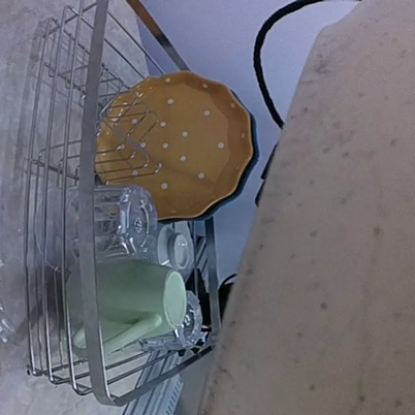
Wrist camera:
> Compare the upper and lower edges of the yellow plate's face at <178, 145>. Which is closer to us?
lower
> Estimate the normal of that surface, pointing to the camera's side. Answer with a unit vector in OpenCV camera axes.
[0.01, -0.15, -0.99]
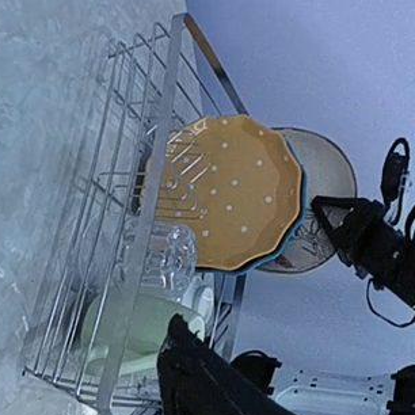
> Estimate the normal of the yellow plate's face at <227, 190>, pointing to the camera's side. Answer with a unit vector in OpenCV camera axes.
[-0.02, -0.28, -0.96]
